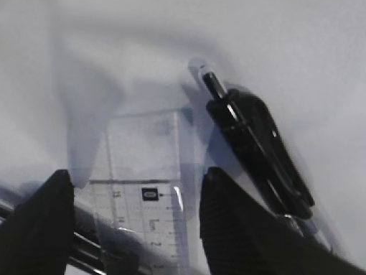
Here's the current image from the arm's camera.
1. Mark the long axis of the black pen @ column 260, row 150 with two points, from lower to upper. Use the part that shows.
column 322, row 253 and column 207, row 62
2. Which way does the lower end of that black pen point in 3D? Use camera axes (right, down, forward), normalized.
[0.51, 0.79, 0.34]
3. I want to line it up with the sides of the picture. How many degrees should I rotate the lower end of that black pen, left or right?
turn it 31 degrees left
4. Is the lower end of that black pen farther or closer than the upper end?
farther
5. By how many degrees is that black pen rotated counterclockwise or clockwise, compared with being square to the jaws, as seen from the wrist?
33 degrees counterclockwise
